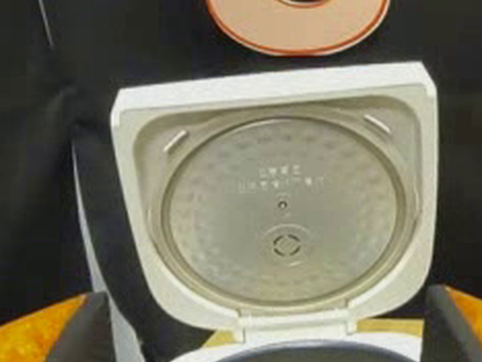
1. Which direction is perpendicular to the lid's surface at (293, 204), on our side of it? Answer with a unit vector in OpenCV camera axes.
[-0.08, 0.52, -0.85]
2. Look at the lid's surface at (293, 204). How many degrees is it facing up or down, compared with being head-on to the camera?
34 degrees down
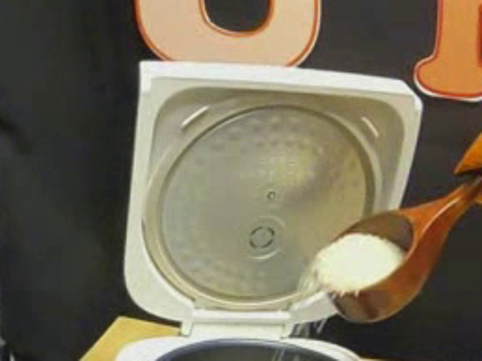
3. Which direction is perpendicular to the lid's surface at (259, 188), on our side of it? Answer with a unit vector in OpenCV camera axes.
[0.12, 0.42, -0.90]
